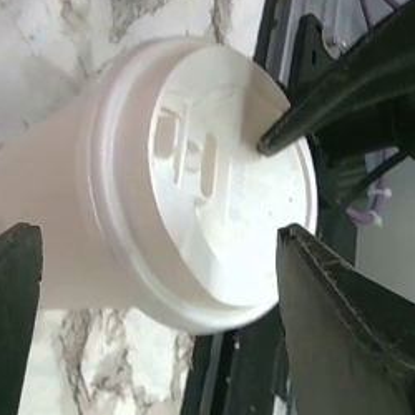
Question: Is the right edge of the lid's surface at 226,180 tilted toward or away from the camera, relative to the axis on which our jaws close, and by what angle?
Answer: away from the camera by 46 deg

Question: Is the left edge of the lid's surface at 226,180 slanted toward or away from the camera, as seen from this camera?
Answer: toward the camera

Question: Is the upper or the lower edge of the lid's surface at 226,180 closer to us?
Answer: the lower edge

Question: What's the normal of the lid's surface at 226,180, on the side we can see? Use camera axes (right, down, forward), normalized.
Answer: (0.74, -0.16, -0.66)

